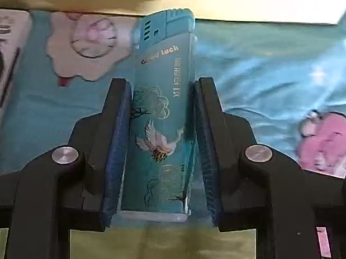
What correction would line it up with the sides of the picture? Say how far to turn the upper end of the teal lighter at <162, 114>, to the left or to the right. Turn it left by 4 degrees.
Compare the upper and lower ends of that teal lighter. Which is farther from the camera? Upper.
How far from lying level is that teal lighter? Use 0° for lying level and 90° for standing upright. 4 degrees.
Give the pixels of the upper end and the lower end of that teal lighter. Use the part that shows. <168, 8> and <155, 220>
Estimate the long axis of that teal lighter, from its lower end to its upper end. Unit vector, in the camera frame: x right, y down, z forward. [0.05, -0.97, 0.24]
